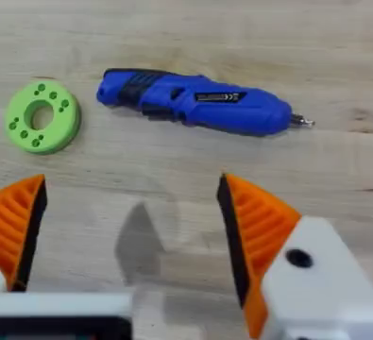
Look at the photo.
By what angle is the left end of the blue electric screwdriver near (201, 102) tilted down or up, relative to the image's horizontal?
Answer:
up by 11 degrees
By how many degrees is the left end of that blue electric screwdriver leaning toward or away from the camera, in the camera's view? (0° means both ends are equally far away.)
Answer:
away from the camera by 7 degrees
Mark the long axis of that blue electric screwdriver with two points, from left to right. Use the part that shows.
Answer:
(99, 82) and (314, 123)
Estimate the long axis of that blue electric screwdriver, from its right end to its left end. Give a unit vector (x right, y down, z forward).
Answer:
[-0.97, -0.24, 0.10]
